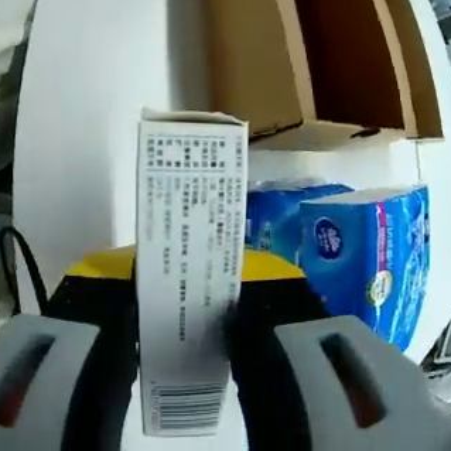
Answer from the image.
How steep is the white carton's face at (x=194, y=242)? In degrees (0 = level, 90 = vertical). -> 21°.
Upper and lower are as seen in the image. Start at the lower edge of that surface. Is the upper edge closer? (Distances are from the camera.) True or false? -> True.
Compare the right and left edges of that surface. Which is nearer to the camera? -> Left.
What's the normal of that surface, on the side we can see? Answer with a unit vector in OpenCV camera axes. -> [0.23, 0.27, -0.93]
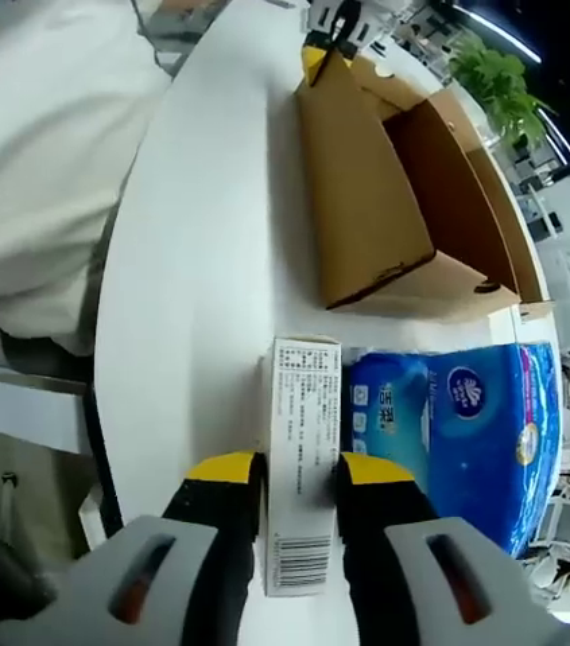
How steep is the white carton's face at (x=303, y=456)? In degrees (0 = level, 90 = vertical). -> 14°.
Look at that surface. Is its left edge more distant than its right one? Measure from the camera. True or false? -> False.
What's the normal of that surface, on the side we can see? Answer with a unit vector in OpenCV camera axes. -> [0.21, -0.28, -0.94]
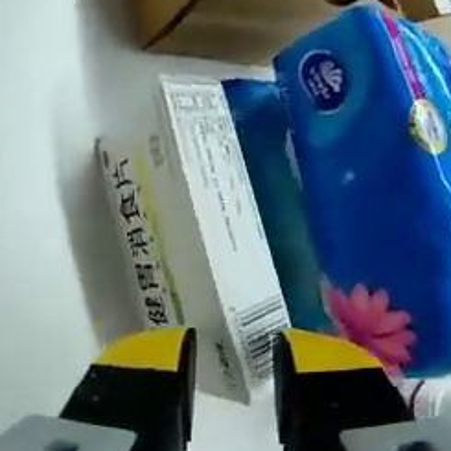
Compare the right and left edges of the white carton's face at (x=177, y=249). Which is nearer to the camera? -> Right.
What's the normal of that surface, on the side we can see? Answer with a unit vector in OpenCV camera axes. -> [-0.73, 0.20, -0.65]
